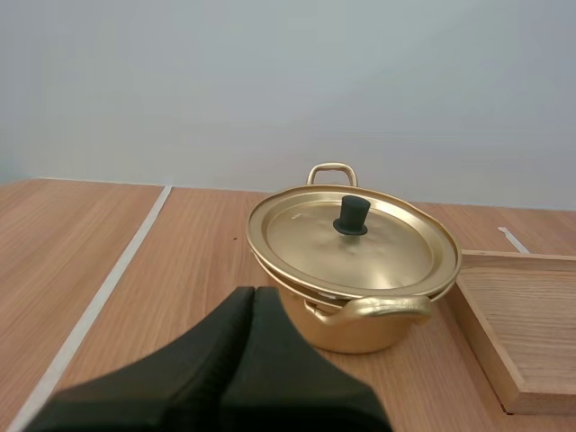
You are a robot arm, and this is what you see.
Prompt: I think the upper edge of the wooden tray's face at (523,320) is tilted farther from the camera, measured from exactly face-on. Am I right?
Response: yes

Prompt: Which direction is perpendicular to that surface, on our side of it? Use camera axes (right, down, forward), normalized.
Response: x=0.06, y=-0.85, z=-0.52

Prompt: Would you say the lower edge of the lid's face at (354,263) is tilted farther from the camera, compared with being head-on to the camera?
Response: no

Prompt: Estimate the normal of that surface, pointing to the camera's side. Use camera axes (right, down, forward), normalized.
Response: x=0.06, y=-0.87, z=-0.49

